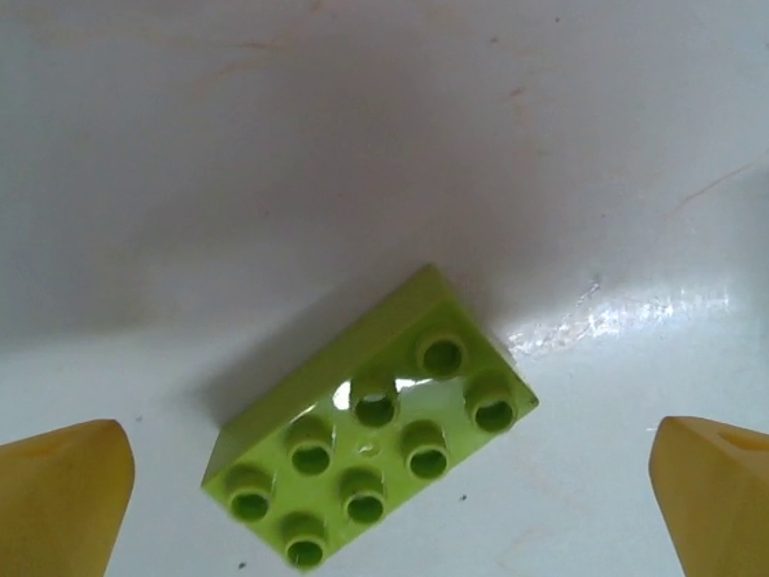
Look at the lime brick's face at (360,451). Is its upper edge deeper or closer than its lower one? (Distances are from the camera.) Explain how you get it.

Normal (right, down, forward): x=0.08, y=0.35, z=-0.93
Result: Closer.

